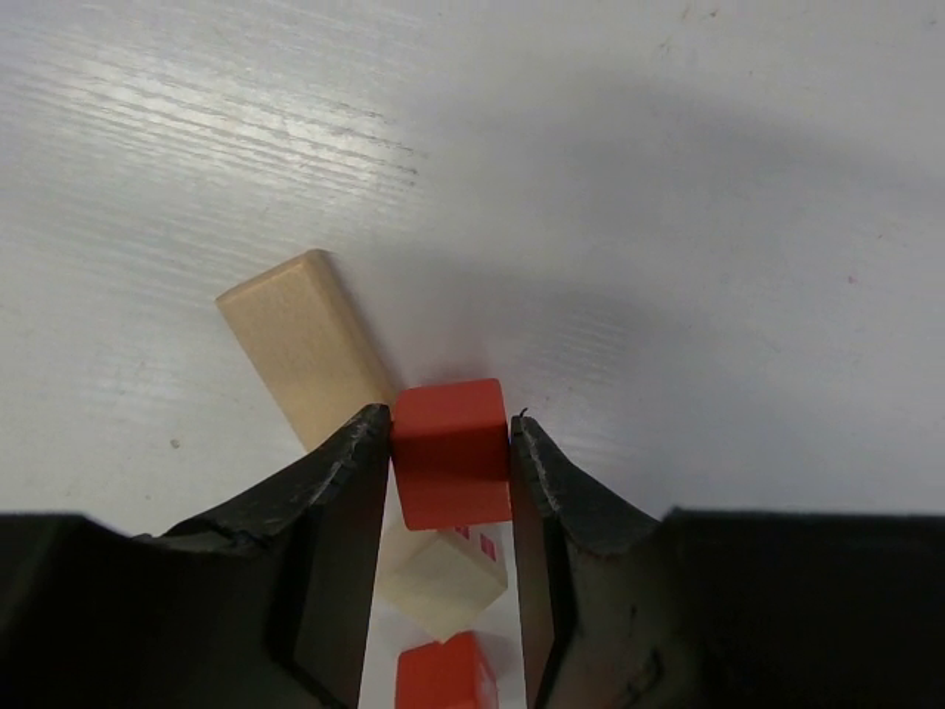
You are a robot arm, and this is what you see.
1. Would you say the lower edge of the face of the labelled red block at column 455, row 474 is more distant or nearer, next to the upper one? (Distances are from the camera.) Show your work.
Normal (right, down, forward): x=0.04, y=0.35, z=-0.94
Result: More distant.
